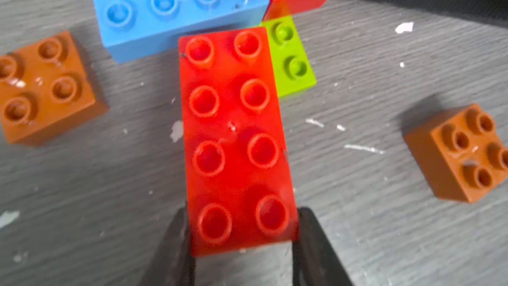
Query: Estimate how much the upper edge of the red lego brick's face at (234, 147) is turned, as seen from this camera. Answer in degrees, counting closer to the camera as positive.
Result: -3
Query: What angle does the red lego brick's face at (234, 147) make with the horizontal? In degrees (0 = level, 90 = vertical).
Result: 8 degrees
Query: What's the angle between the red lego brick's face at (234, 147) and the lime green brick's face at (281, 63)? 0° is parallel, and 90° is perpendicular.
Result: 11 degrees
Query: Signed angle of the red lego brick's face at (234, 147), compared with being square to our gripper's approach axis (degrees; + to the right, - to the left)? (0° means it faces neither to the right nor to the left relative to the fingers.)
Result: 3
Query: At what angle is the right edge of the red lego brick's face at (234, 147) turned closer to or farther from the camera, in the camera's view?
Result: farther by 1 degree
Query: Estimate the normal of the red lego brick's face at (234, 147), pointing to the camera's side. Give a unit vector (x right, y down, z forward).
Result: [0.09, -0.06, -0.99]
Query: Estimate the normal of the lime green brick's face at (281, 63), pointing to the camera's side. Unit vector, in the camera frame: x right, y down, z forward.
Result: [0.20, 0.10, -0.97]
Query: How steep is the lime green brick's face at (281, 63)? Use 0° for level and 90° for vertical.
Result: 10 degrees
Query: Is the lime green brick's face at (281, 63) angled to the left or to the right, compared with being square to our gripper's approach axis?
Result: right
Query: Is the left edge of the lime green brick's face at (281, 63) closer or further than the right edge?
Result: closer
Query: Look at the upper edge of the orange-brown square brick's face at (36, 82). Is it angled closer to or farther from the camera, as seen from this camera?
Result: farther
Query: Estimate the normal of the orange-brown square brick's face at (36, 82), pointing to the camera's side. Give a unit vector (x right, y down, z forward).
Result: [0.23, -0.09, -0.97]
